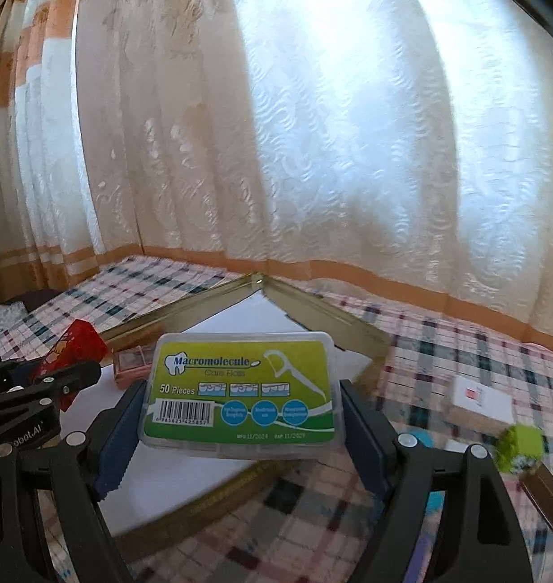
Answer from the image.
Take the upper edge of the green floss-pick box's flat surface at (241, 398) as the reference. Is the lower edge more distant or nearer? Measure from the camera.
nearer
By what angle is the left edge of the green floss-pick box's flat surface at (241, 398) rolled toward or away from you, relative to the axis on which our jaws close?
4° away
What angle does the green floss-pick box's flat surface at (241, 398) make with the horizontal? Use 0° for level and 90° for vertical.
21°
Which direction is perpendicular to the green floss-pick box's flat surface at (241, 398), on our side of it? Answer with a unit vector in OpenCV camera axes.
[0.03, -0.66, -0.75]
